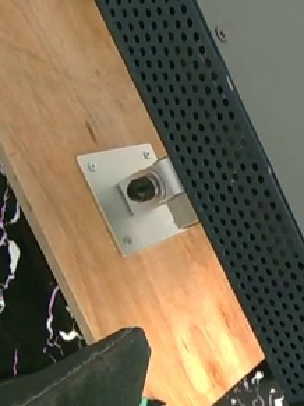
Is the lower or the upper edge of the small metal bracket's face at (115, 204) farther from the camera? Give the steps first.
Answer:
Normal (right, down, forward): x=0.64, y=-0.35, z=-0.69
Result: upper
